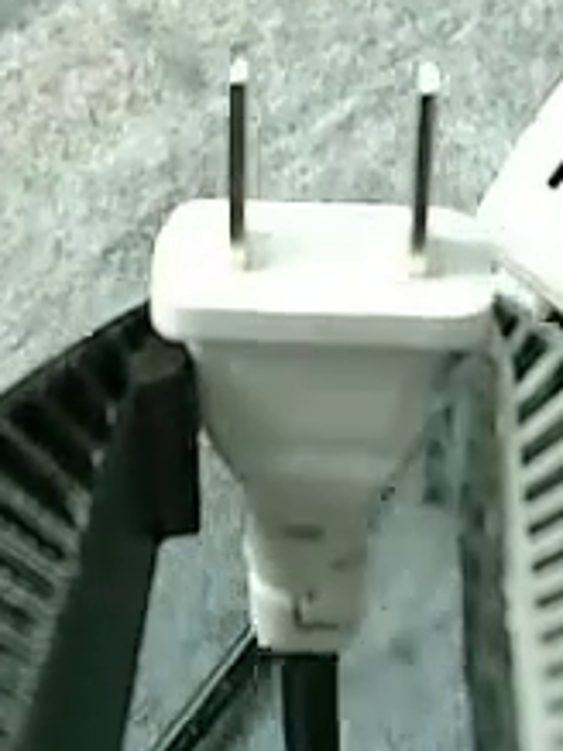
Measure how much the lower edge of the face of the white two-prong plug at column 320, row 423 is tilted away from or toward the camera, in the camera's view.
Away by 43 deg
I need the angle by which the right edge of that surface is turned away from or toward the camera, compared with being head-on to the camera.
Toward by 6 deg
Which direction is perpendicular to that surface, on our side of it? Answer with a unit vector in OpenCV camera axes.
x=-0.10, y=0.66, z=-0.74
